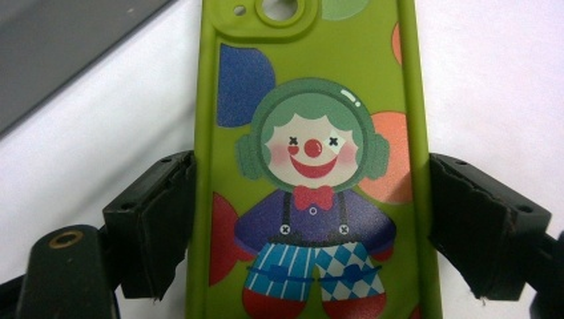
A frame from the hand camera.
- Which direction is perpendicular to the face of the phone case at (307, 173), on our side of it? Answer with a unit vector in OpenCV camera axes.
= (0.00, -0.19, -0.98)
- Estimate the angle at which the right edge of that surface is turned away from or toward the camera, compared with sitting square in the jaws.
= 0°.
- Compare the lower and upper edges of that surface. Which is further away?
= The upper edge.
